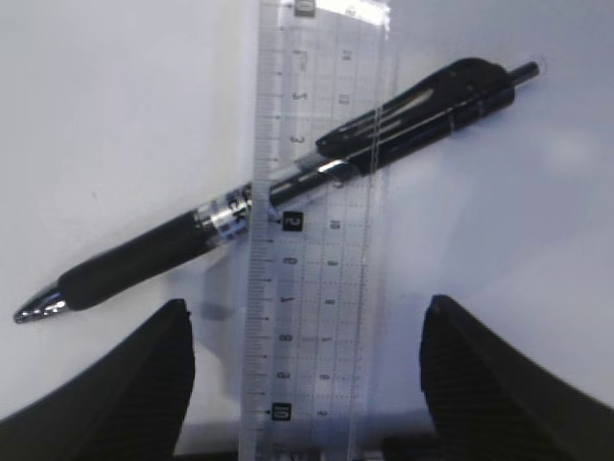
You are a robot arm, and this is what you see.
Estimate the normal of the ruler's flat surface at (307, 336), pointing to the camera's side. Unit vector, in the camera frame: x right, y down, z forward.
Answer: [0.09, 0.14, -0.99]
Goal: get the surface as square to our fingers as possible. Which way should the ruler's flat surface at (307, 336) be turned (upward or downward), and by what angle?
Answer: turn it downward by 18 degrees
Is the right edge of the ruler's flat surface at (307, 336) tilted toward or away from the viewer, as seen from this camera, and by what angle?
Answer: away from the viewer by 6 degrees
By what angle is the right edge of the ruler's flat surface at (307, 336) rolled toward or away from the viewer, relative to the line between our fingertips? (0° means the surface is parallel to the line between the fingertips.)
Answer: away from the viewer by 4 degrees
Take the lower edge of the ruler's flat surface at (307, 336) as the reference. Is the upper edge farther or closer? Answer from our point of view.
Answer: closer
